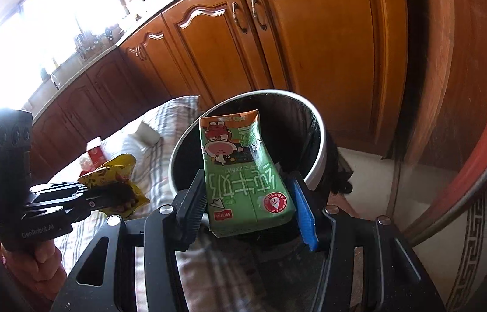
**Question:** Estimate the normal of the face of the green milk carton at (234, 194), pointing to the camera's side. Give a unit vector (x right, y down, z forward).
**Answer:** [-0.06, -0.58, -0.81]

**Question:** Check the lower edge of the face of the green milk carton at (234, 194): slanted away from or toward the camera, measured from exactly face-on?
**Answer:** Toward the camera.

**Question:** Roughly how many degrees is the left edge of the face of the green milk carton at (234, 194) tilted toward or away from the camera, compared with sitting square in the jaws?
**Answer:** Away from the camera by 3 degrees.

